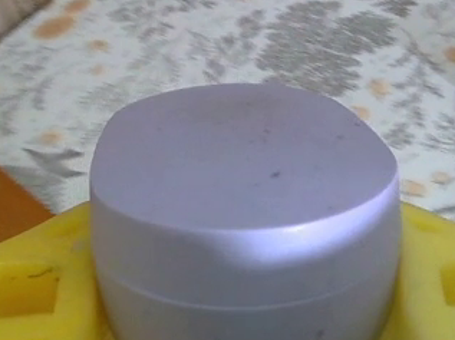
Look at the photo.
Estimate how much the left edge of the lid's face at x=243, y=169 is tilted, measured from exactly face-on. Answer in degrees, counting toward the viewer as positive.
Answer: -3
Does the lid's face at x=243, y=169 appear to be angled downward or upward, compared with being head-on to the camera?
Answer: Up.
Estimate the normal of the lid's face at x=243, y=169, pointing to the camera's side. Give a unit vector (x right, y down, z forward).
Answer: [-0.04, -0.86, -0.51]
